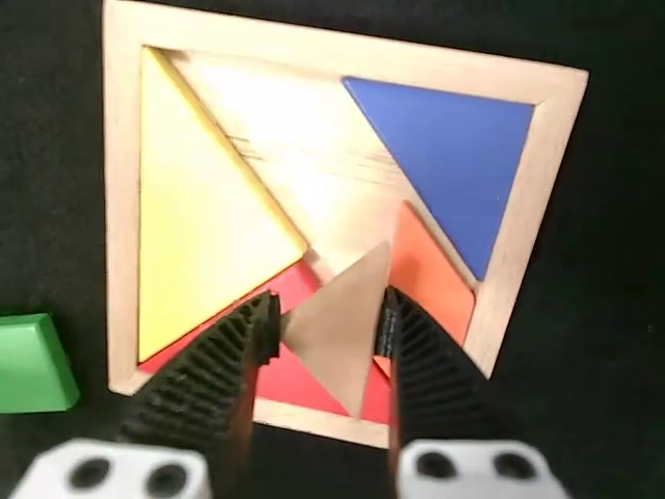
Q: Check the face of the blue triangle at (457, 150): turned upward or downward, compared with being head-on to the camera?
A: Downward.
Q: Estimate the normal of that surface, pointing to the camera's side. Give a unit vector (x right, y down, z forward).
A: [-0.13, 0.39, -0.91]
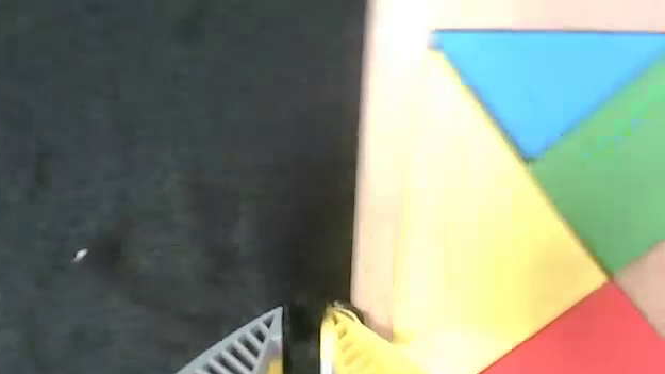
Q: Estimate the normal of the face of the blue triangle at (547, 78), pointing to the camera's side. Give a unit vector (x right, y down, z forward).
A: [0.03, 0.27, -0.96]
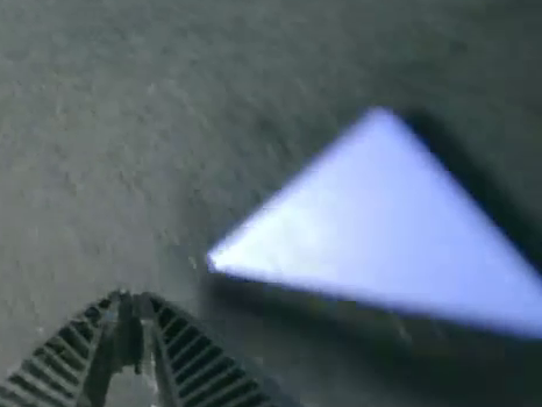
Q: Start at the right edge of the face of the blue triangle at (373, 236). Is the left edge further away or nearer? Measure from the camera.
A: Further away.
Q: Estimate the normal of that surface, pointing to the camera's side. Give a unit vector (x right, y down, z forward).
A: [-0.46, 0.11, -0.88]
